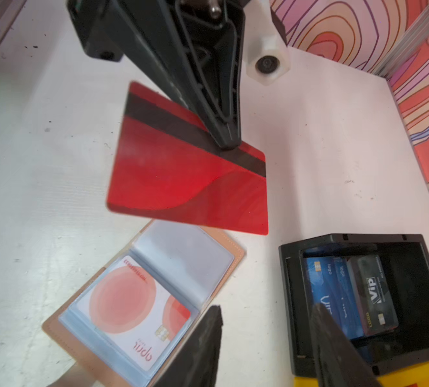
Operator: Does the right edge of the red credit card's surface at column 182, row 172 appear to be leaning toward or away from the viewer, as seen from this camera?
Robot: away
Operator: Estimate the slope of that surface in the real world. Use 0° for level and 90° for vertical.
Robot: 28 degrees
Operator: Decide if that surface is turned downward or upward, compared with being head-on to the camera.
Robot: up
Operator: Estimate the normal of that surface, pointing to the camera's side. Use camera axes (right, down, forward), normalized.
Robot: (0.58, -0.28, -0.77)
